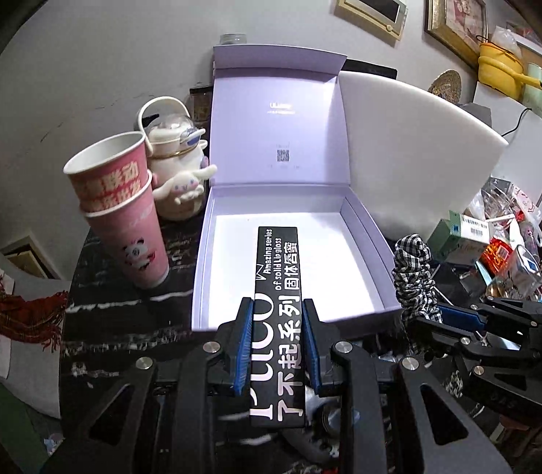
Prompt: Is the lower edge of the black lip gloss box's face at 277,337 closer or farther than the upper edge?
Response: Closer

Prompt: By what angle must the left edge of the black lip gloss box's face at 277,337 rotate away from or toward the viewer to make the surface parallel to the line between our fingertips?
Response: 0 degrees

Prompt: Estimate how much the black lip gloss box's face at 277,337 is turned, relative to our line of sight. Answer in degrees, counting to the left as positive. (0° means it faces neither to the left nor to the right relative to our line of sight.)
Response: -2

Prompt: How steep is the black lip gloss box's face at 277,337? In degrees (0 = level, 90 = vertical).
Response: 6 degrees

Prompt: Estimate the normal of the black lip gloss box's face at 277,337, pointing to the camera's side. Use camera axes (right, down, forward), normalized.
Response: [0.01, -0.64, -0.77]

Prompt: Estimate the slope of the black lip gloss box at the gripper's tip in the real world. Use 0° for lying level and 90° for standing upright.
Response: 6 degrees

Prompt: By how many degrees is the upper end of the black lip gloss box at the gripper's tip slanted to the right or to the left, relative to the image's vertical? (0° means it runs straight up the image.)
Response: Right by 1 degree

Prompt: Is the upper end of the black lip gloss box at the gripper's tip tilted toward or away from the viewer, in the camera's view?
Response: Away

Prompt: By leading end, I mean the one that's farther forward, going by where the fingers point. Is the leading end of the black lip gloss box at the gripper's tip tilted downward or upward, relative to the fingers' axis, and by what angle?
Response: Up by 37 degrees

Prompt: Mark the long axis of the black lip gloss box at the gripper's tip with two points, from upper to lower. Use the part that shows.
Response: 279,226 and 275,429

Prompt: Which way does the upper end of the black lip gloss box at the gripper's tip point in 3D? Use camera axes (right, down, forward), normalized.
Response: [0.03, -0.77, 0.64]

